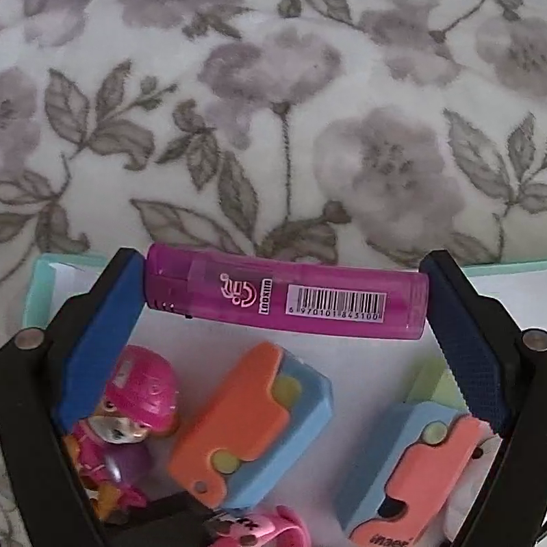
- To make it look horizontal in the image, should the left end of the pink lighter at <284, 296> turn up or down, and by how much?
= turn it down by 7°
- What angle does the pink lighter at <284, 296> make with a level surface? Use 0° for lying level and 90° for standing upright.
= 9°
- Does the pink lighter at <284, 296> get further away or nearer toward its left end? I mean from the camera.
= further away
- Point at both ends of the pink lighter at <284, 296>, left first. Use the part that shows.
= <144, 273> and <426, 308>
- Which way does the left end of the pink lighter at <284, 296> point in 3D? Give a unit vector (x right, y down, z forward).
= x=-0.98, y=-0.12, z=0.17
